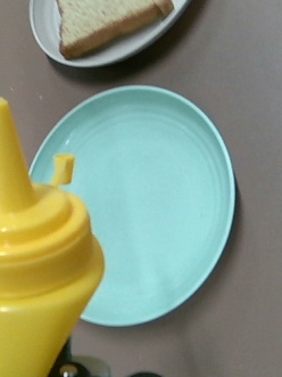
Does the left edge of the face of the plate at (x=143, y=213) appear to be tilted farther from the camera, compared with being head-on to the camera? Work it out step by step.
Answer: Normal (right, down, forward): x=-0.44, y=-0.20, z=-0.87
Result: Yes
